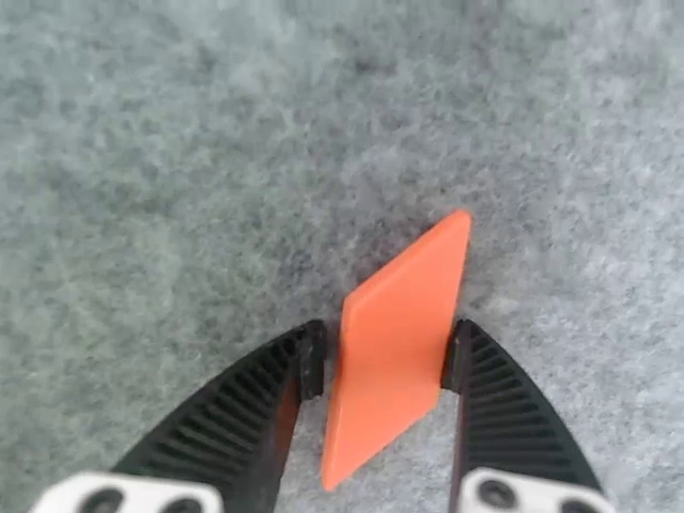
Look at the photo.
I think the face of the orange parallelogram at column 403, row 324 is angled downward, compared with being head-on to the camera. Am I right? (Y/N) Y
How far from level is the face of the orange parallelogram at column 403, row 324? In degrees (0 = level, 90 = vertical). 4°.
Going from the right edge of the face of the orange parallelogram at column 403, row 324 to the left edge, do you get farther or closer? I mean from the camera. Closer.
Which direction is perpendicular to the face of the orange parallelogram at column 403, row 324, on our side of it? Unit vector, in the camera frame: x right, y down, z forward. (0.23, 0.24, -0.94)
